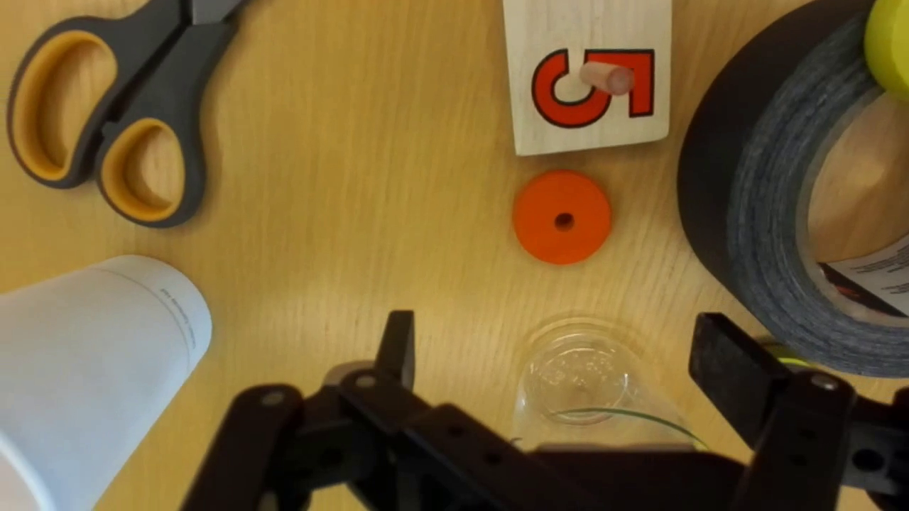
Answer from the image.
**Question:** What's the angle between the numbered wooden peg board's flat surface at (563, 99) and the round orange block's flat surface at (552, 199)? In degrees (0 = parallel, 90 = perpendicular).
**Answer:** 1 deg.

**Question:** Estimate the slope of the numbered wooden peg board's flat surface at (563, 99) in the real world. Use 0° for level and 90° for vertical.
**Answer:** 1 deg.

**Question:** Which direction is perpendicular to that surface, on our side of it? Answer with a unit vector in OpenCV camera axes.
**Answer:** [-0.09, 0.34, -0.94]

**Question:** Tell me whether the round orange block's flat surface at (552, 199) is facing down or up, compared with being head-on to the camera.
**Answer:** Down.

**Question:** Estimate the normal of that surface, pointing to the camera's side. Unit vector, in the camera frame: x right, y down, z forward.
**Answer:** [-0.10, 0.35, -0.93]

